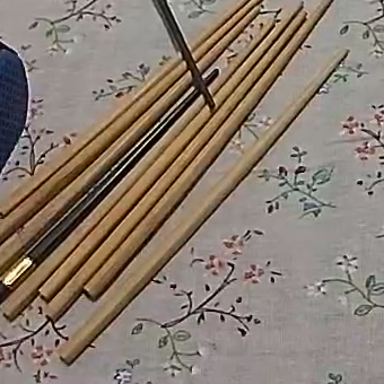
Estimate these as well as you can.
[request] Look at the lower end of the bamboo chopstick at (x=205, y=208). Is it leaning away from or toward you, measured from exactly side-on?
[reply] Toward me.
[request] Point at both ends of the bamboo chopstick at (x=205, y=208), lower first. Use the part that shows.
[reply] (x=59, y=356) and (x=346, y=49)
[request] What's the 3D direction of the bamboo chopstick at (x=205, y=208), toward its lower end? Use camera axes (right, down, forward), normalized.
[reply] (-0.66, 0.72, -0.23)
